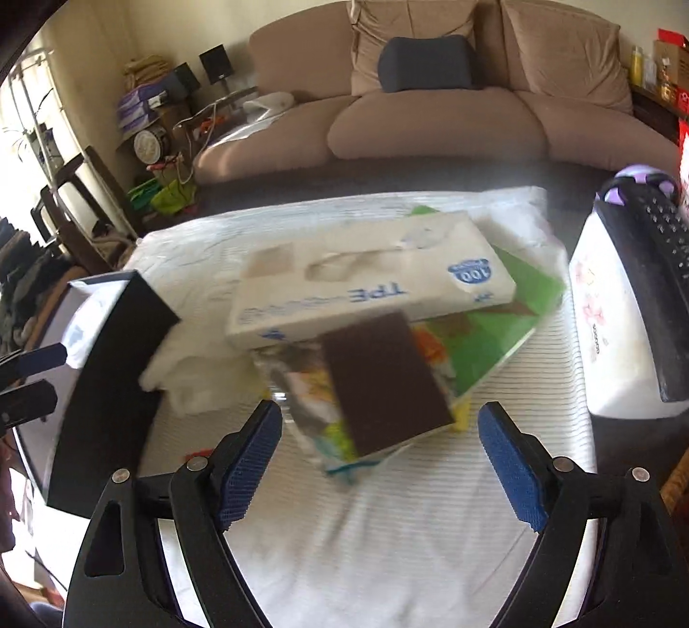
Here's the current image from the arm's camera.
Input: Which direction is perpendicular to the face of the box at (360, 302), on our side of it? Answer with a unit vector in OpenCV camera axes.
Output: [-0.16, -0.67, -0.73]
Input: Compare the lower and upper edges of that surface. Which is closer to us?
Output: Lower
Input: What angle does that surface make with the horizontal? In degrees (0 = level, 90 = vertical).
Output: 8°
